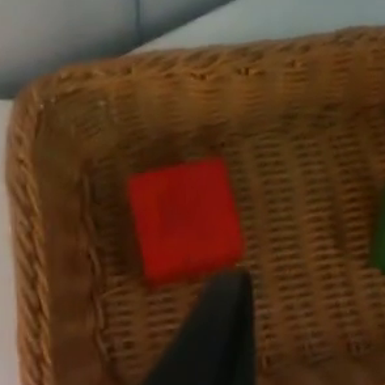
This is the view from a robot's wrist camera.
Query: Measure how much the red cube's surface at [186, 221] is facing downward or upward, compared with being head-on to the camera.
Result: 15 deg up
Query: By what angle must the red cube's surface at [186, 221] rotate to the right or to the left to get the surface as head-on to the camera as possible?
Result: turn it 4 deg left
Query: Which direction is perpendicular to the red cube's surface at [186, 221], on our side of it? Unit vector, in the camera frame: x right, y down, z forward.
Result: [0.07, -0.29, -0.95]
